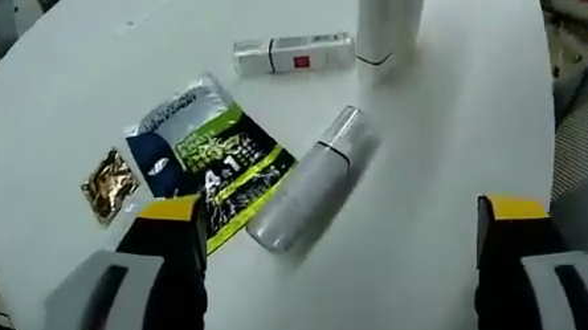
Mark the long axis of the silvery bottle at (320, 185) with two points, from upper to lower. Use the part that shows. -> (371, 116) and (267, 250)
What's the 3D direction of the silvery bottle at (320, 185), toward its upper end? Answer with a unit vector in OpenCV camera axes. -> (0.62, -0.73, 0.29)
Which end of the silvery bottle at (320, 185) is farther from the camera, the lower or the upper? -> the upper end
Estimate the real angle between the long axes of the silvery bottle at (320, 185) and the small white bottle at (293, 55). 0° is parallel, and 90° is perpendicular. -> 52°
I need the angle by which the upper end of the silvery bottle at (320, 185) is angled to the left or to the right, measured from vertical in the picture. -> 38° to the right
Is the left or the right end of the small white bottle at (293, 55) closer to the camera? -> the right end
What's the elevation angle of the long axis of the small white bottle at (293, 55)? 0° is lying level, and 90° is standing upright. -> 3°
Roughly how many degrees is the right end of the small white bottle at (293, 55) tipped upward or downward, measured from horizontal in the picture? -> 6° upward
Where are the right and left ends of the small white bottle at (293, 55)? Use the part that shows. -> (353, 48) and (233, 62)
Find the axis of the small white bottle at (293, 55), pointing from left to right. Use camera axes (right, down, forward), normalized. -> (0.98, -0.08, -0.18)
